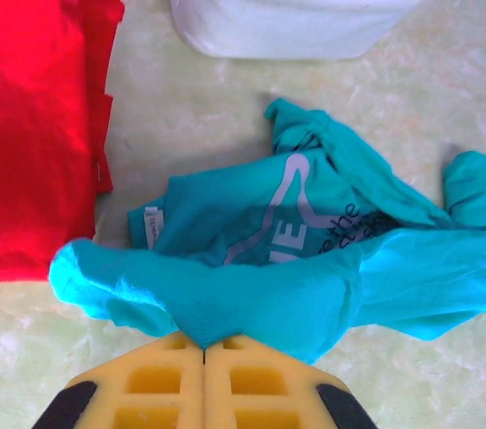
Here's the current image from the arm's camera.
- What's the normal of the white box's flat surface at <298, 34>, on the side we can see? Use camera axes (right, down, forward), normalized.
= (0.13, 0.98, -0.11)
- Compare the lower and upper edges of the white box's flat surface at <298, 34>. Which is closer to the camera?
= upper
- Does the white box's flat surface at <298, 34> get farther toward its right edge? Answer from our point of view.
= yes
